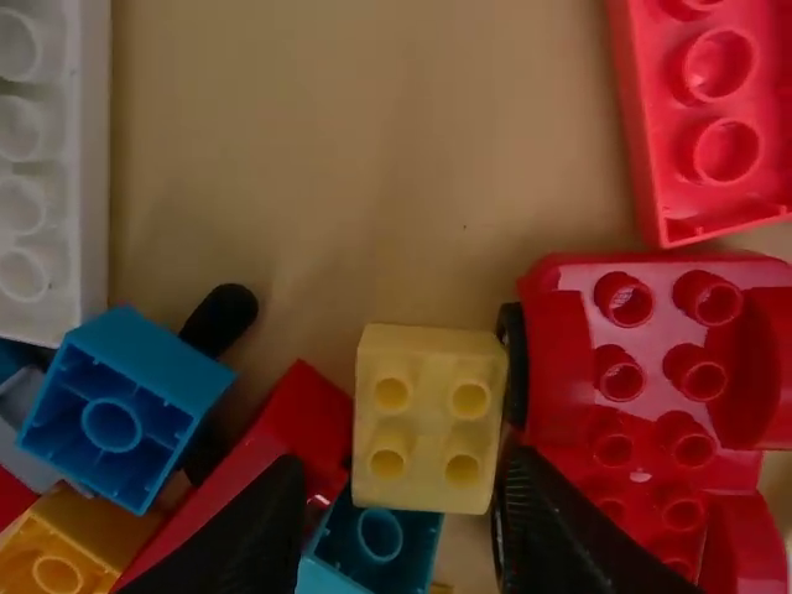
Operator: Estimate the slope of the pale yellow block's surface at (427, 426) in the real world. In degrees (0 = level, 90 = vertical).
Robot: 4 degrees
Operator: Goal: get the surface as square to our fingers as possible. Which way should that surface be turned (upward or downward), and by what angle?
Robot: Turn it downward by 13 degrees
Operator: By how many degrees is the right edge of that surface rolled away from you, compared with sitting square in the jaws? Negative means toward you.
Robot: -3
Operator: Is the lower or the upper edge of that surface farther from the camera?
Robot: The lower edge
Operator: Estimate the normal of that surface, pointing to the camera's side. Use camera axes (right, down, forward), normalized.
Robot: (-0.08, 0.22, -0.97)
